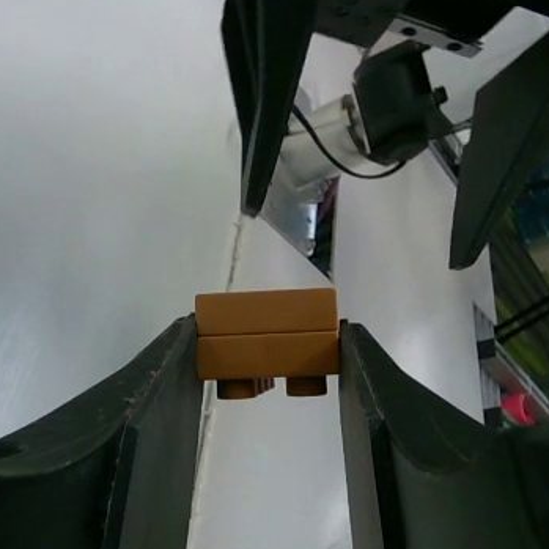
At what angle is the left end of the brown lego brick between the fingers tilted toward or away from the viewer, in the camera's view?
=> 4 degrees away.
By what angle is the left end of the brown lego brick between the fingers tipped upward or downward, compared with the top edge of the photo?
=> 4 degrees down.
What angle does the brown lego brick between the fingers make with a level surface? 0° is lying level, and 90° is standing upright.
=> 57 degrees.
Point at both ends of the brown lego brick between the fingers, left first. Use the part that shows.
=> (196,317) and (336,307)
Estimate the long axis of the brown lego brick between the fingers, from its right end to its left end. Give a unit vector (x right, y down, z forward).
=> x=-1.00, y=0.07, z=0.06
